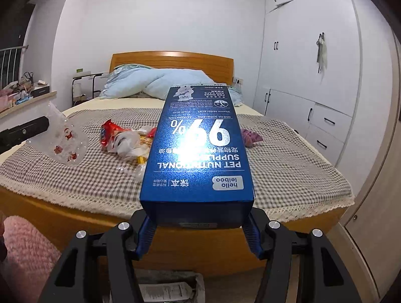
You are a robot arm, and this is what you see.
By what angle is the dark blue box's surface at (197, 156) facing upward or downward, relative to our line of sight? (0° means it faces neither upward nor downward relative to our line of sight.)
Up by 38 degrees.

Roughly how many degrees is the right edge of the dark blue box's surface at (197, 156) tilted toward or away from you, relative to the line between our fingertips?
Toward by 2 degrees.

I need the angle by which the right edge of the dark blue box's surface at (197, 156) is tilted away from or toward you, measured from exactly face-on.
Toward by 3 degrees.

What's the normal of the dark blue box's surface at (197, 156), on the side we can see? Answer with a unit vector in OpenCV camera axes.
[-0.03, -0.64, -0.77]

